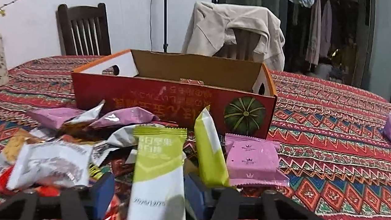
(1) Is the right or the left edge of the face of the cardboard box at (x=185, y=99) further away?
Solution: Left.
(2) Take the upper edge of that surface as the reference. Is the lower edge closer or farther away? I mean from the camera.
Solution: Farther away.
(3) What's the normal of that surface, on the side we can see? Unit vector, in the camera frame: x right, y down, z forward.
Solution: x=-0.21, y=0.42, z=-0.88
